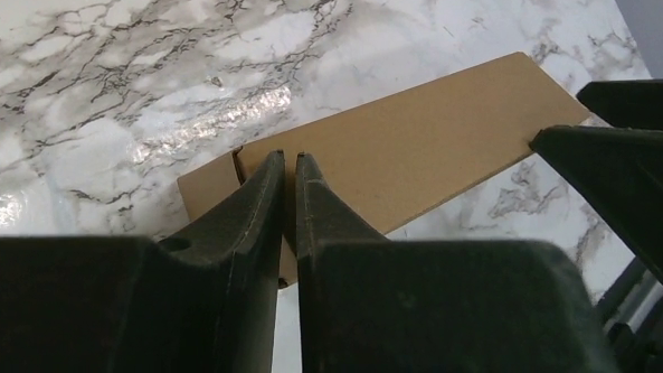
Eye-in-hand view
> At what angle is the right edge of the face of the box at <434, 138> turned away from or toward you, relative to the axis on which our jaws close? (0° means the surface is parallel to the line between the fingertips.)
16° away from me
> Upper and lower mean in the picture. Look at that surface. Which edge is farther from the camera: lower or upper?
the upper edge
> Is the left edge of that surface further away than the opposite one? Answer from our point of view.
no
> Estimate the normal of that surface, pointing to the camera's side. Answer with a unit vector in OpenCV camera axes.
x=0.31, y=-0.47, z=-0.83
